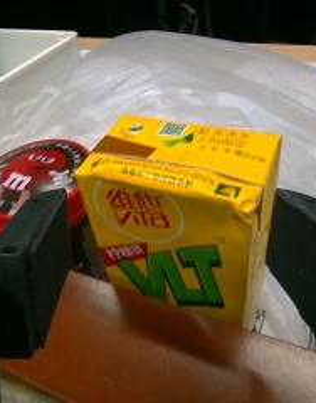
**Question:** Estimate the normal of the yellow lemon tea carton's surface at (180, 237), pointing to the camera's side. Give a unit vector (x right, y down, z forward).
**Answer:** [-0.40, 0.62, -0.67]

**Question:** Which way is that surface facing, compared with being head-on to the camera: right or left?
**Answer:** left

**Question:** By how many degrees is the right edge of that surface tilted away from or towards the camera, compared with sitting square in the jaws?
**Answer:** 26 degrees towards the camera

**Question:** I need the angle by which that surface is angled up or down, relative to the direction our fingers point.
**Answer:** 26 degrees down

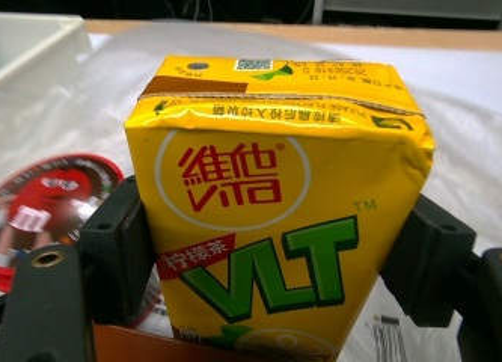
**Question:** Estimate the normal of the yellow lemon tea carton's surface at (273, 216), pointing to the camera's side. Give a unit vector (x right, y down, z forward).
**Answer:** [-0.01, 0.59, -0.81]

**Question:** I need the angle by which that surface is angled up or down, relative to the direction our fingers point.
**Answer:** 18 degrees down

